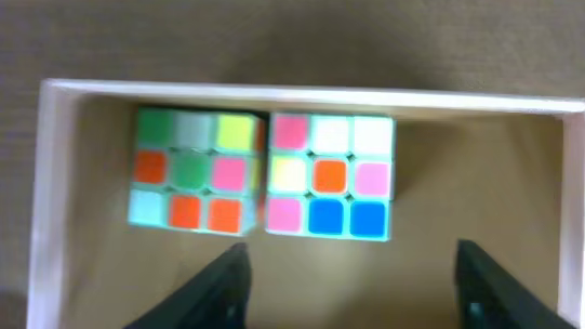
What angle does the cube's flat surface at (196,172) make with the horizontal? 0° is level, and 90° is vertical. 1°
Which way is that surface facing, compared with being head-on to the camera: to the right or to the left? to the left
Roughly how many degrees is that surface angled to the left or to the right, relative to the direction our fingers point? 4° to the left
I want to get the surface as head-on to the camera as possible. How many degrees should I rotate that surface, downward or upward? turn it 4° upward
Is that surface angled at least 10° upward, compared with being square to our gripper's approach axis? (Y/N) Y
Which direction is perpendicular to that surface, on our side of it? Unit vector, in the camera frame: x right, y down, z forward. [-0.20, 0.05, -0.98]
